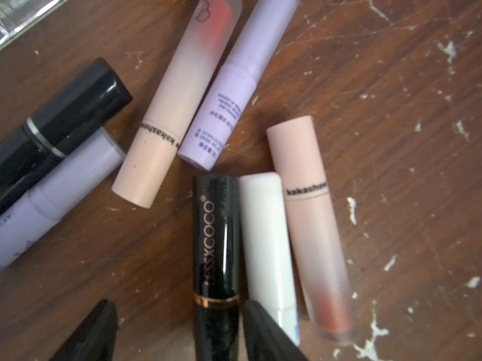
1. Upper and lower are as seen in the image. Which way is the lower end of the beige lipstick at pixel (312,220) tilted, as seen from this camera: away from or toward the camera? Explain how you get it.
Ends: lower (337,344); upper (290,119)
Axis, upper to lower (right, down, forward): [0.22, 0.97, 0.13]
Result: away from the camera
